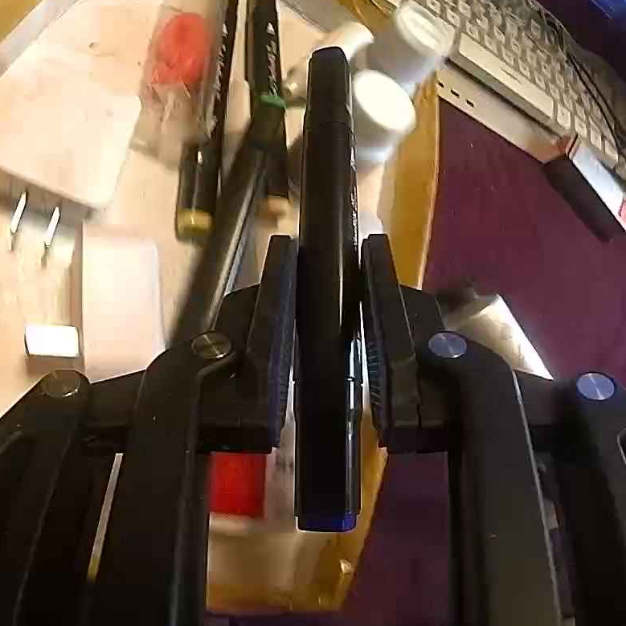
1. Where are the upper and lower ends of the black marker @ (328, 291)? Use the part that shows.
(328, 47) and (325, 530)
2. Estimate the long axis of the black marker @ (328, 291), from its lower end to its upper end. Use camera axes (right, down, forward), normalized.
(0.02, -0.94, 0.33)
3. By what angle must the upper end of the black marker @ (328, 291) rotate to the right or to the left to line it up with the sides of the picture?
0 deg.
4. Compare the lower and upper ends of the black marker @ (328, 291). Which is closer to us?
The lower end.
